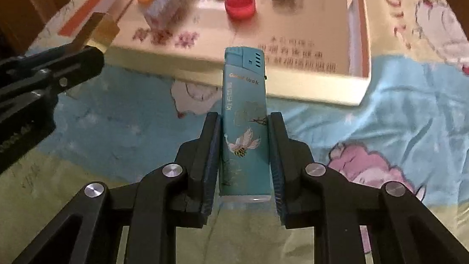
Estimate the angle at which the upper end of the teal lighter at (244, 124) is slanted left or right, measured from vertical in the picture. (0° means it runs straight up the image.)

left by 1 deg

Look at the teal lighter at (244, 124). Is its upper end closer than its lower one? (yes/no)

no

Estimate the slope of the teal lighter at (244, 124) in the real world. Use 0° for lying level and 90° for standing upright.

10 deg

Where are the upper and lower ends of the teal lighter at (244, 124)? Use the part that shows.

(242, 46) and (246, 201)

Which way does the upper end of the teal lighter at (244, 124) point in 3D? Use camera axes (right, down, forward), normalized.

(0.00, -0.96, 0.28)

